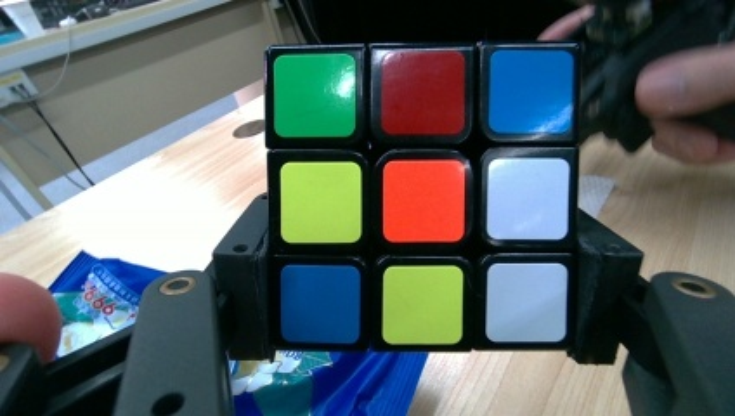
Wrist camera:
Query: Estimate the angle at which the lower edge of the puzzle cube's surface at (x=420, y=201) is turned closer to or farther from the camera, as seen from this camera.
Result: 3° farther from the camera
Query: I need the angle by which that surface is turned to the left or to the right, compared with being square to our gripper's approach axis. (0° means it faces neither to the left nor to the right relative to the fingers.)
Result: 3° to the left
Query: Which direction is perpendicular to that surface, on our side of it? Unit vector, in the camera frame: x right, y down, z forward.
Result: (-0.05, 0.06, -1.00)
